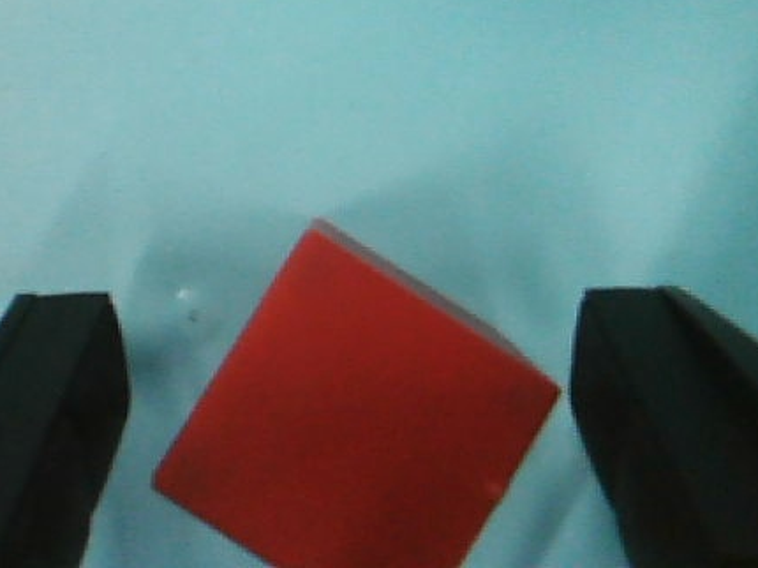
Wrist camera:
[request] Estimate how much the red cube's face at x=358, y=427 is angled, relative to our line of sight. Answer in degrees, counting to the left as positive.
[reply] -1
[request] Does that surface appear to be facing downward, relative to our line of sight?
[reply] Yes.
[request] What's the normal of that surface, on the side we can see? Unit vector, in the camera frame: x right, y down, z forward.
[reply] (0.05, 0.11, -0.99)
